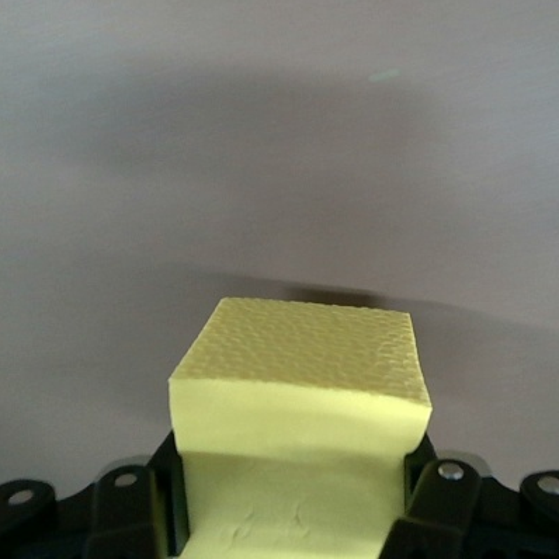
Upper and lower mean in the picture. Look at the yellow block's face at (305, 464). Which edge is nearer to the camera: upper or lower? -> The upper edge.
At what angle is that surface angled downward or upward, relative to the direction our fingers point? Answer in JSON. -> {"direction": "down", "degrees": 3}
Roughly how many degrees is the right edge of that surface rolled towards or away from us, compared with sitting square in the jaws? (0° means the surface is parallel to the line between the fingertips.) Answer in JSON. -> {"direction": "none", "degrees": 0}
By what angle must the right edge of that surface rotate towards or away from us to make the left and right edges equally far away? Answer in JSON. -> {"turn": "away", "degrees": 3}
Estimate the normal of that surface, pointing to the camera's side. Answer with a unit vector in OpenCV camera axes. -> (-0.09, 0.26, -0.96)
